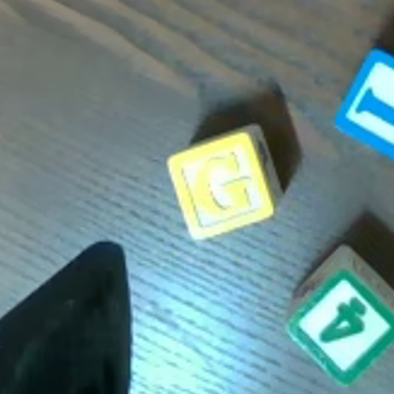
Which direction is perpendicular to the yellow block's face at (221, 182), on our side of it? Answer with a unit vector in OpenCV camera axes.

(-0.20, 0.17, -0.96)

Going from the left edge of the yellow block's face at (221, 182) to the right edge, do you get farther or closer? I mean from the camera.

closer

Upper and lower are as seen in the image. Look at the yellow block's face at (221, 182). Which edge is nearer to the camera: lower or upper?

the upper edge

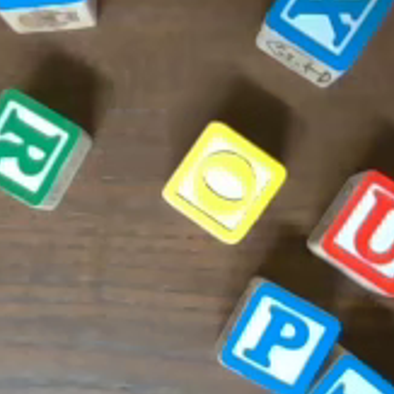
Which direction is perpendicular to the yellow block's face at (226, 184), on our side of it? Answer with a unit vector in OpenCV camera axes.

(0.00, -0.01, -1.00)

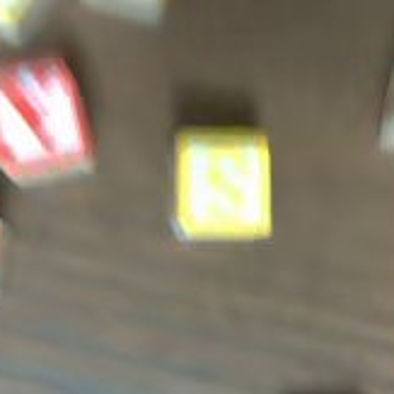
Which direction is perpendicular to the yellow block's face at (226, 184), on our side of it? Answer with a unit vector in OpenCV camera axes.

(0.12, -0.06, -0.99)

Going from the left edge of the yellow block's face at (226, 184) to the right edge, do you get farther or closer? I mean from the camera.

farther

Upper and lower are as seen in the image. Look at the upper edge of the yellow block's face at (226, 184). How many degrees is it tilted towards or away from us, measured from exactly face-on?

4° away from us

